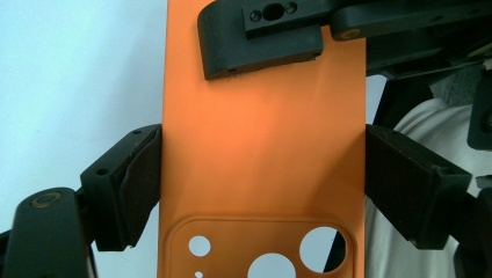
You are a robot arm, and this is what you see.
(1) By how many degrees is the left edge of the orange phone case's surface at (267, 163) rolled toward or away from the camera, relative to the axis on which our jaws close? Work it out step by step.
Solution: Normal (right, down, forward): x=-0.03, y=0.04, z=-1.00
Line between the fingertips: x=1.00, y=0.01, z=0.00
Result: Away from the camera by 2 deg.
